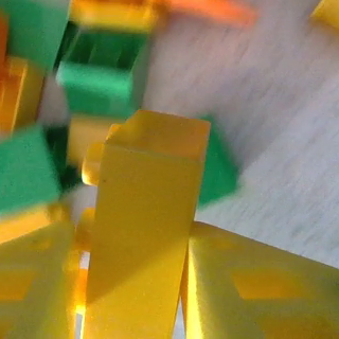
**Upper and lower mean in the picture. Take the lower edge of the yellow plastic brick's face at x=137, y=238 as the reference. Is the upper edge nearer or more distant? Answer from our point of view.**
Nearer

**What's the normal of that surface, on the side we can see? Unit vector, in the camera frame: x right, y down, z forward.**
x=-0.04, y=0.33, z=-0.94

